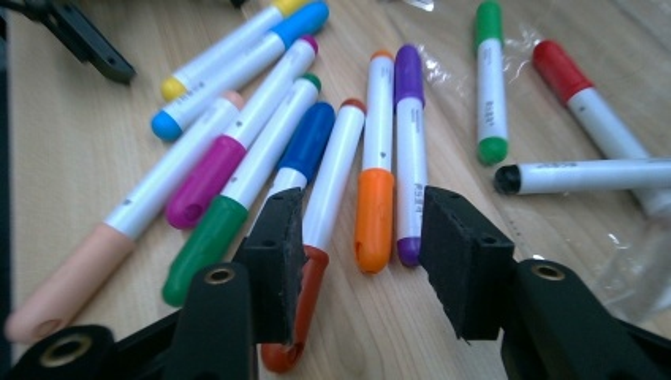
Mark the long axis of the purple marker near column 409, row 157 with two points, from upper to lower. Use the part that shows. column 409, row 44 and column 410, row 265
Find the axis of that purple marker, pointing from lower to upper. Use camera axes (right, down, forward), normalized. (0.10, -0.88, 0.46)
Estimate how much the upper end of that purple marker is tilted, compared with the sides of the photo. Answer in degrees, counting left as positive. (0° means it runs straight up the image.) 0
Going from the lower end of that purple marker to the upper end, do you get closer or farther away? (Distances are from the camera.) farther away
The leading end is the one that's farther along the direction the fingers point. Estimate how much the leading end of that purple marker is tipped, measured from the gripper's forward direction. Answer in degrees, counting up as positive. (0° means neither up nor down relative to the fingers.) 44
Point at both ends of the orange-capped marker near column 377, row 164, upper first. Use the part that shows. column 382, row 51 and column 371, row 273
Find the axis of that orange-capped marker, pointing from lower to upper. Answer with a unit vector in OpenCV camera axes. (0.10, -0.88, 0.47)
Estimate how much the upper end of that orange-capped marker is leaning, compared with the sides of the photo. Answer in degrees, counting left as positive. -3
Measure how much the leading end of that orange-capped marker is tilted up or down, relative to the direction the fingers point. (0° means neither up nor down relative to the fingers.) 44 deg up
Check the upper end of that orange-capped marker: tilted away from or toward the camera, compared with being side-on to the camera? away
